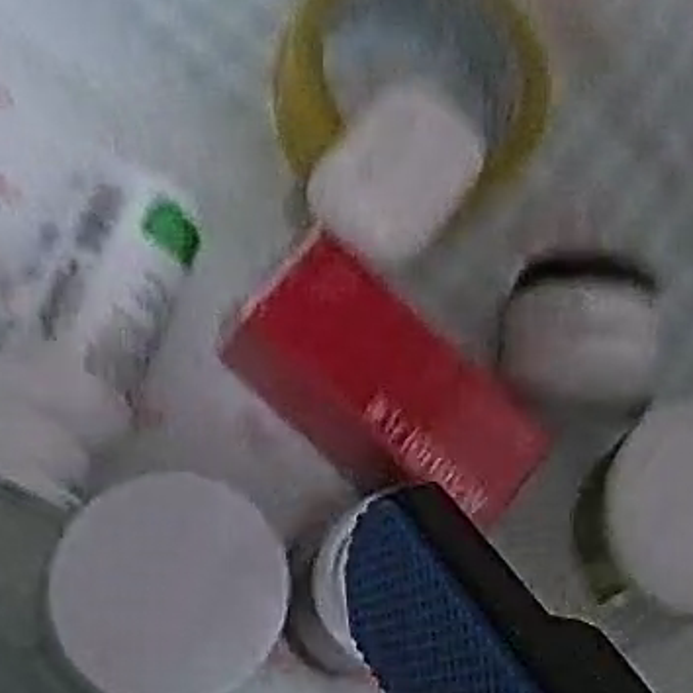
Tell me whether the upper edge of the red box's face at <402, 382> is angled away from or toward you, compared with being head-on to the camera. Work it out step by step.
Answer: Normal (right, down, forward): (0.31, -0.34, -0.89)
Result: away
